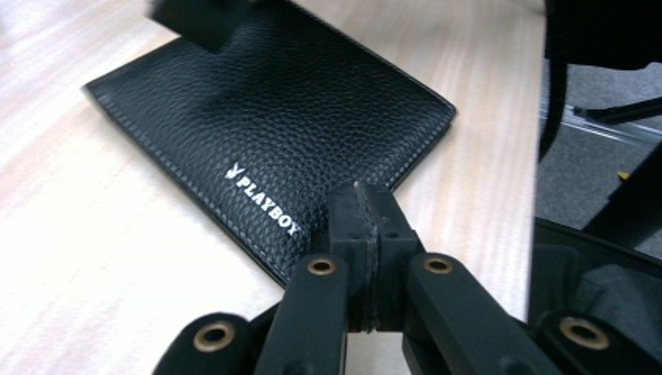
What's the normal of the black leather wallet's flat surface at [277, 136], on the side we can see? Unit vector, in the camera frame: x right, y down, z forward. x=0.08, y=-0.49, z=-0.87
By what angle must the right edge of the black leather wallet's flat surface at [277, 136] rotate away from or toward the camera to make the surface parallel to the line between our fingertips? Turn it 4 degrees toward the camera
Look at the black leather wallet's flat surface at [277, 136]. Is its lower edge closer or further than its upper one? Closer
